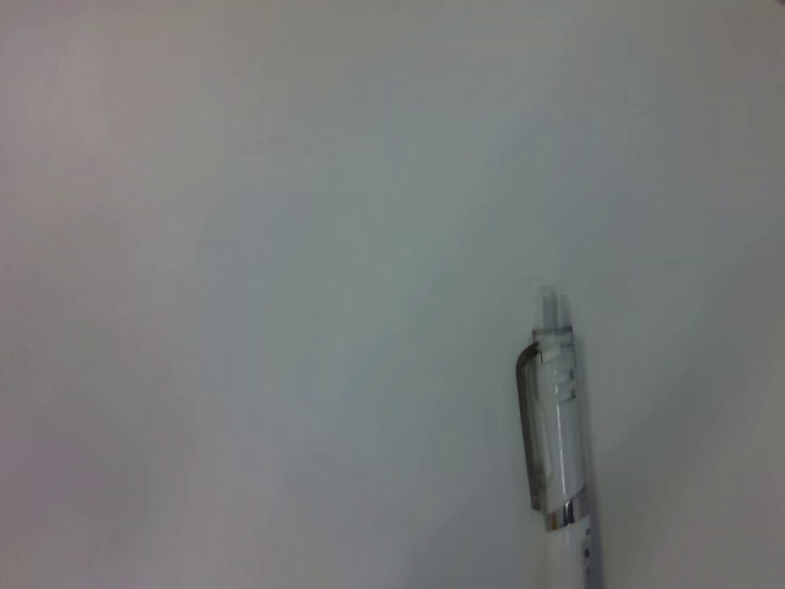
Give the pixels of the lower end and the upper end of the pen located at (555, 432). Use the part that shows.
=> (568, 588) and (543, 289)
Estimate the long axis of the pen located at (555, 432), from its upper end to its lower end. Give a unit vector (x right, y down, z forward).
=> x=0.06, y=0.99, z=-0.09
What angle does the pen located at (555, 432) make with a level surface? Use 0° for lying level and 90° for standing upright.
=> 3°
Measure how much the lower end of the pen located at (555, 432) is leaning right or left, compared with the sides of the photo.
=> Right by 5°
